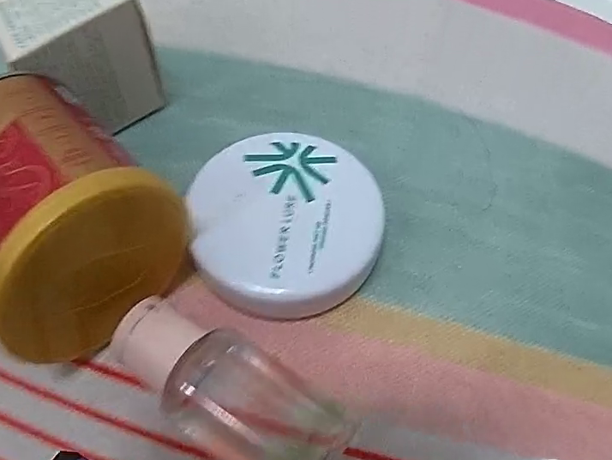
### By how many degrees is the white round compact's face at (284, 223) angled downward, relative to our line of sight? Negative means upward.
-30

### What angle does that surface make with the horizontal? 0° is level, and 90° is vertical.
2 degrees

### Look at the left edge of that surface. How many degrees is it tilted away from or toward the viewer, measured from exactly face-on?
0 degrees

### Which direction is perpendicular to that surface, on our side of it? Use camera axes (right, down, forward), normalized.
[0.04, -0.50, -0.87]

